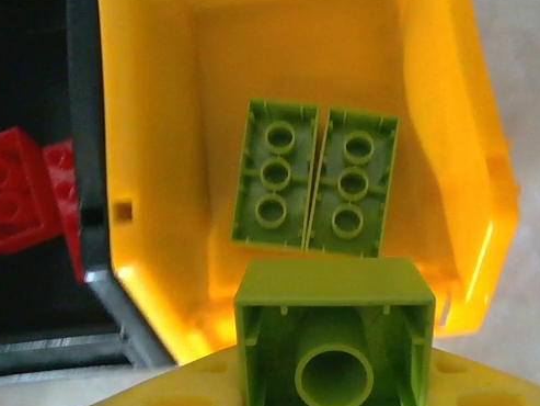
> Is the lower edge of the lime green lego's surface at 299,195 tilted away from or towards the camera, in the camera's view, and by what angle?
Towards the camera by 10 deg.
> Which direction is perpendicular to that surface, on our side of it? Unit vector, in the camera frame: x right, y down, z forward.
[-0.18, -0.16, -0.97]
